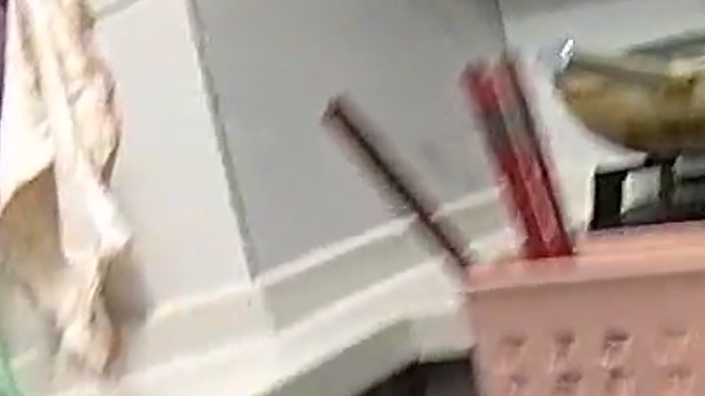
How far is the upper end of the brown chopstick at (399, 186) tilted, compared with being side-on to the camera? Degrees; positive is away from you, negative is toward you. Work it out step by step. Ends: upper (327, 103); lower (471, 271)
Axis, lower to upper (right, down, forward): x=-0.64, y=-0.77, z=-0.05
Result: -4
